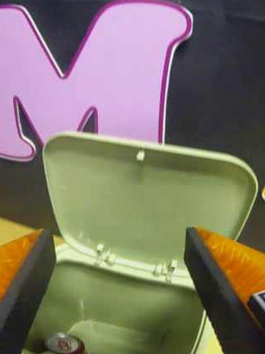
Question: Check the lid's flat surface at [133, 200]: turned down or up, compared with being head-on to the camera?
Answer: Down

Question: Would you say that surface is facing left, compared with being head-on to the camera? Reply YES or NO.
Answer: YES

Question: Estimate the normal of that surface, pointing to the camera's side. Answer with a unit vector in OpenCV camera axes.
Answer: x=-0.33, y=0.59, z=-0.74

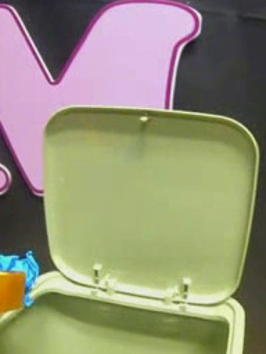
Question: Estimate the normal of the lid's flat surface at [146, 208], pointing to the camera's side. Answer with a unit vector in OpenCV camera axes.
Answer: x=-0.31, y=0.27, z=-0.91

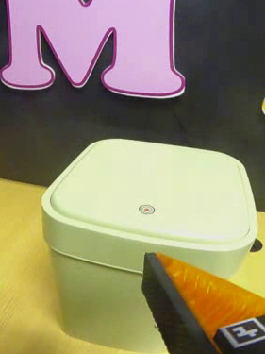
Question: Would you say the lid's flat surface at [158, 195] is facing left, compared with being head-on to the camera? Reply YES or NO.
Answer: NO

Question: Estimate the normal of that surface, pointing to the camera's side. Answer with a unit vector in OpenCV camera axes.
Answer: x=0.08, y=-0.85, z=-0.52

